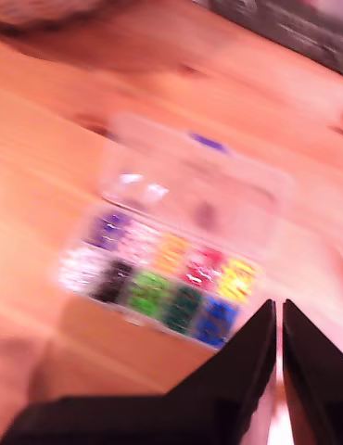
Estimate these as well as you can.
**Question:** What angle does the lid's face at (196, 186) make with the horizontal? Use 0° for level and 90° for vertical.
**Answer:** 0°

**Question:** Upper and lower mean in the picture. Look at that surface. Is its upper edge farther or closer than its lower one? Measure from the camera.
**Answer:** Farther

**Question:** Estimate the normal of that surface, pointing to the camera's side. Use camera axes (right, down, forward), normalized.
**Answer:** (-0.14, -0.38, -0.91)

